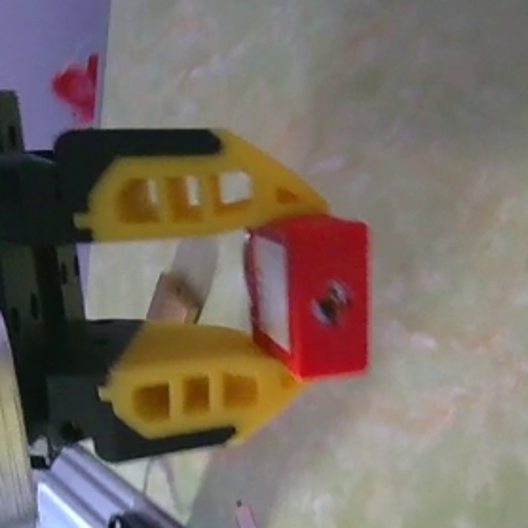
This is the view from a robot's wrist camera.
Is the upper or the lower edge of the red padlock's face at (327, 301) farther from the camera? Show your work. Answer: Normal (right, down, forward): (0.24, 0.11, -0.96)
Result: lower
